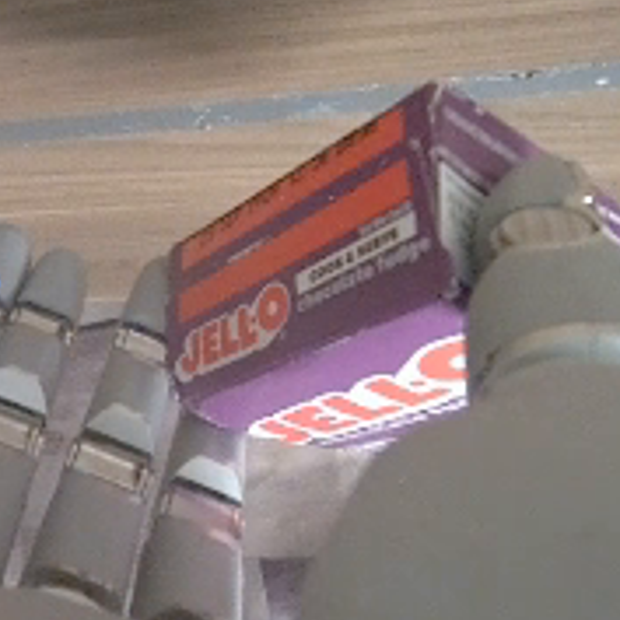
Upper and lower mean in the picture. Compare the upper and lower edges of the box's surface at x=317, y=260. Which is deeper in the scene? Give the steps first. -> Normal (right, down, forward): x=-0.65, y=-0.30, z=-0.70
Result: the upper edge
